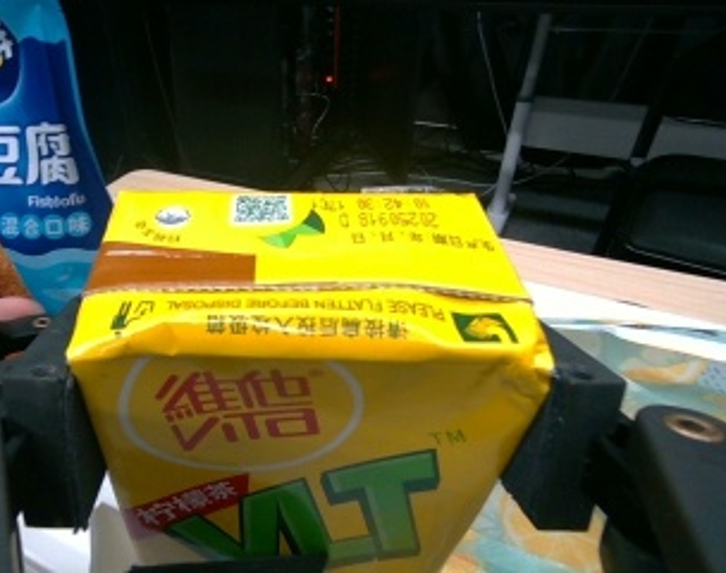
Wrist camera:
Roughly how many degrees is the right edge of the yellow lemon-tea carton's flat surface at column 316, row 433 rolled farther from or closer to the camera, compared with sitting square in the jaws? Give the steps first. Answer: Normal (right, down, forward): (0.16, 0.55, -0.82)
Line between the fingertips: (0.97, 0.01, 0.23)
Result: 2 degrees closer.
